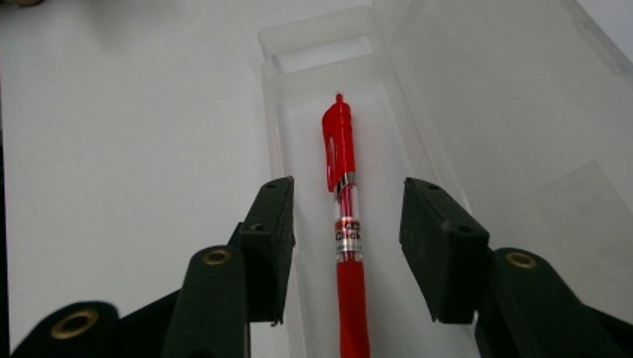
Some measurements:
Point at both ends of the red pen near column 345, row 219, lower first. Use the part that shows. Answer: column 357, row 357 and column 335, row 95
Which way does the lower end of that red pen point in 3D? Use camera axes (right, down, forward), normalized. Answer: [0.04, 0.88, -0.47]
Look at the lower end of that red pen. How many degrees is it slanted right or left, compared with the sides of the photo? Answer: right by 5 deg
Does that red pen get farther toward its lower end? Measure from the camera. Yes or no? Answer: no
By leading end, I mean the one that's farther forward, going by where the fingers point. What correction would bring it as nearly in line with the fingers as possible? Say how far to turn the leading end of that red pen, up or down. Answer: turn it down by 44 deg
